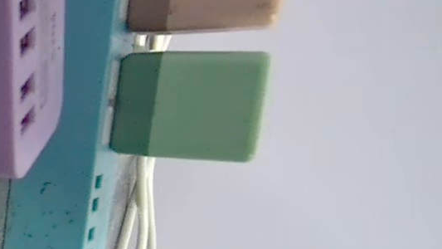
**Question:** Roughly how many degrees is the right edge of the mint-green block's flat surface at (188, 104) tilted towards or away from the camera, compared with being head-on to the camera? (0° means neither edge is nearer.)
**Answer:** 5 deg towards

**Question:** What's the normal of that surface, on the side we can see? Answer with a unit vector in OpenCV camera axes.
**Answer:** x=-0.06, y=0.01, z=-1.00

